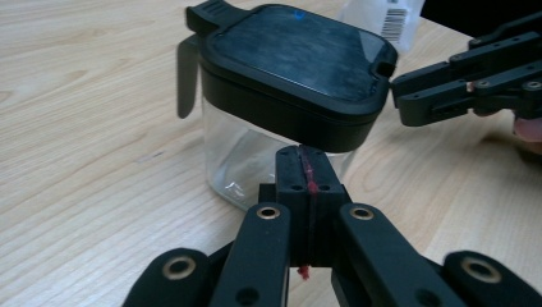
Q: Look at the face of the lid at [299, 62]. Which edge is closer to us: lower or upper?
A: The lower edge.
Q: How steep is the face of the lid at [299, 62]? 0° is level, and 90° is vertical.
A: 3°.
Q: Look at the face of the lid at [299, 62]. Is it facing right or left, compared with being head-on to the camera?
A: Right.
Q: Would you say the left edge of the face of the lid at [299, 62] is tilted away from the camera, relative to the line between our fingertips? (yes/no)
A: No.
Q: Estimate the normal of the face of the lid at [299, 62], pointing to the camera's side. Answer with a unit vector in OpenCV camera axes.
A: x=0.16, y=-0.64, z=-0.76
